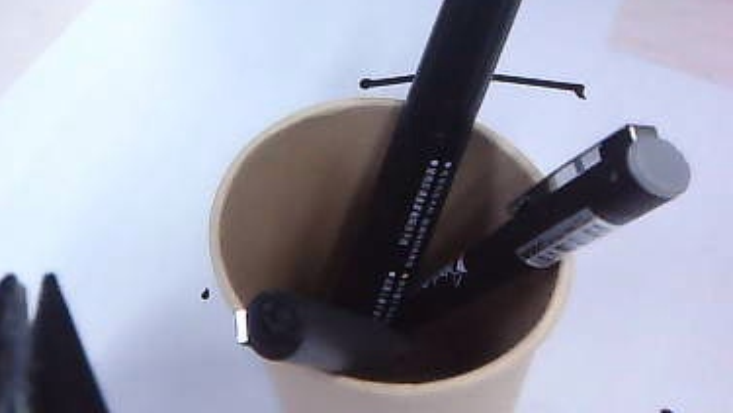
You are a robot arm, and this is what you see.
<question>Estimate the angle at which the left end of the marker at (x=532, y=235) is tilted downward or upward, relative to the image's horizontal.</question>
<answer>34 degrees downward.</answer>
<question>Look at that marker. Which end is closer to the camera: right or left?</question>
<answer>The right end.</answer>
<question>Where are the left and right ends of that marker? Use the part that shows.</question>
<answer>(x=401, y=322) and (x=670, y=142)</answer>
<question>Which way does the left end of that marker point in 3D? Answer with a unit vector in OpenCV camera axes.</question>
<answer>[-0.37, 0.37, 0.85]</answer>
